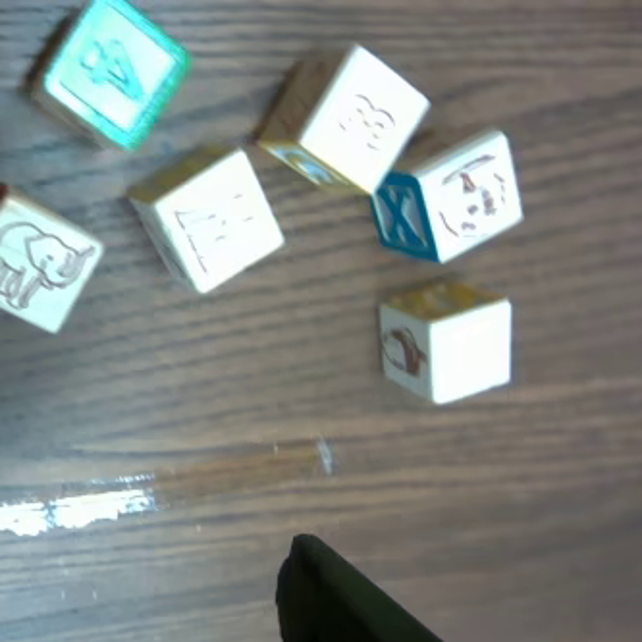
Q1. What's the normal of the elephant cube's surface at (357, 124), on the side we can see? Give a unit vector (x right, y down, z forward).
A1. x=0.45, y=0.28, z=-0.84

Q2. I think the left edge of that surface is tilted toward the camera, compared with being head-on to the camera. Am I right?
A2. Yes.

